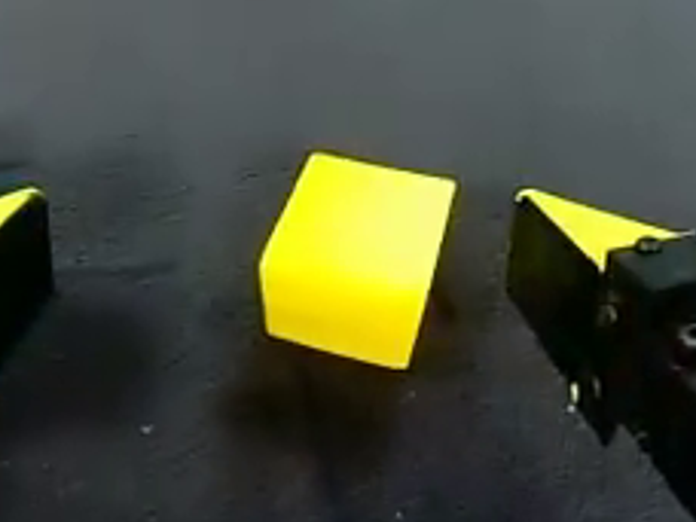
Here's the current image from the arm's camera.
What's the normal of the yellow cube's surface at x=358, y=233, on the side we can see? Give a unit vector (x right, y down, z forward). x=0.01, y=-0.54, z=-0.84
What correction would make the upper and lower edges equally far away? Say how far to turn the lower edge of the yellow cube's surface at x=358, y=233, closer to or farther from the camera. turn it farther from the camera by 35°
